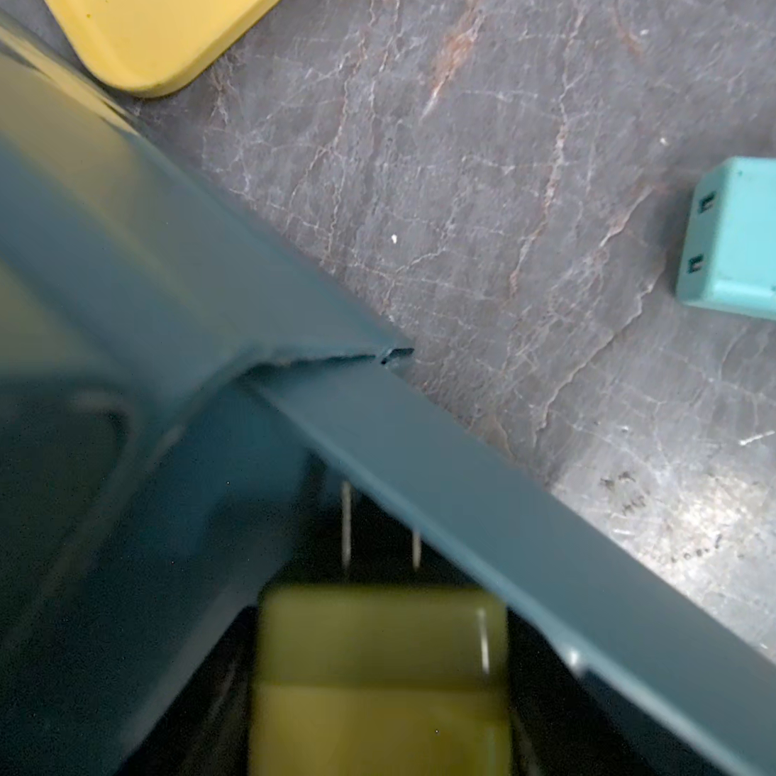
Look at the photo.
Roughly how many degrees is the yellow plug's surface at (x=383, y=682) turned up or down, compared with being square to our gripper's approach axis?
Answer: 43° up
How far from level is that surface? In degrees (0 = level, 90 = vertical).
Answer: 20°
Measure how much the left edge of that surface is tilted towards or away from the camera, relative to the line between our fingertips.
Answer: 2° away from the camera
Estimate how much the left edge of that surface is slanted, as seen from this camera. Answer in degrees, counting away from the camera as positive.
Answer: 1
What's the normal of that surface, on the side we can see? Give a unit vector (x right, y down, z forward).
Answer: x=-0.01, y=-0.23, z=-0.97
